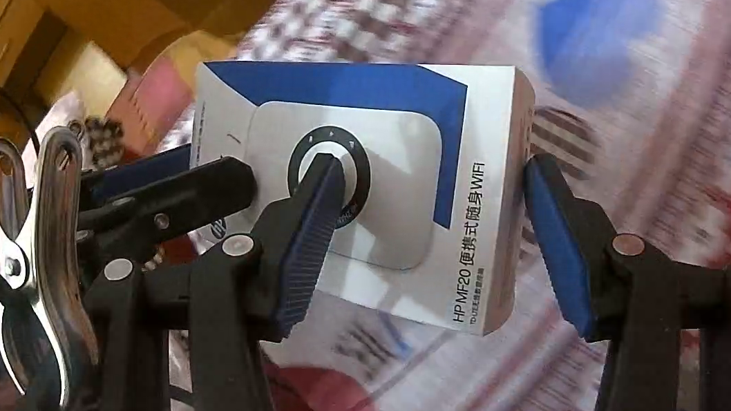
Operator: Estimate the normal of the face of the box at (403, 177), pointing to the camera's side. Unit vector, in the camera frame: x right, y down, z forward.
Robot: [-0.54, 0.10, -0.84]
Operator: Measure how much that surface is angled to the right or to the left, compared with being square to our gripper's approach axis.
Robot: Left by 26 degrees.
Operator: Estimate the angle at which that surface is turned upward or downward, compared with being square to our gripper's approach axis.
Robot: Up by 28 degrees.
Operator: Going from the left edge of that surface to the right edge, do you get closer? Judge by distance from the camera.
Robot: Yep.
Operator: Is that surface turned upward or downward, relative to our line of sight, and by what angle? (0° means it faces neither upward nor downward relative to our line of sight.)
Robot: Down by 3 degrees.
